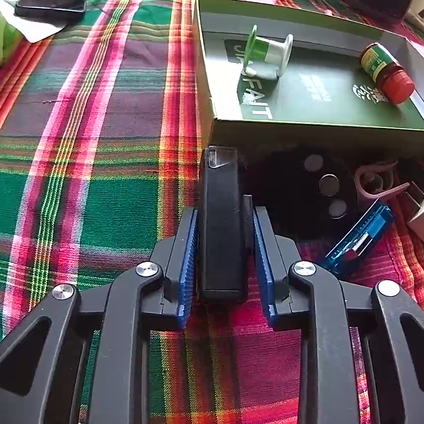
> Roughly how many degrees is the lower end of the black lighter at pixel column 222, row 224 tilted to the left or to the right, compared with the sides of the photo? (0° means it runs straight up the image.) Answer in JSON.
{"direction": "right", "degrees": 1}
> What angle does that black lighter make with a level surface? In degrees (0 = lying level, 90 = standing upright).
3 degrees
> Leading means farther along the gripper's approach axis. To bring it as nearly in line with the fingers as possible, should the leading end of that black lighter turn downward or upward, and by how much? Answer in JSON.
{"turn": "down", "degrees": 39}
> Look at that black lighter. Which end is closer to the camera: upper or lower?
lower
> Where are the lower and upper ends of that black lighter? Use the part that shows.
column 223, row 300 and column 221, row 146
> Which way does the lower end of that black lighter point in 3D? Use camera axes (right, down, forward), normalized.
x=-0.01, y=0.93, z=-0.36
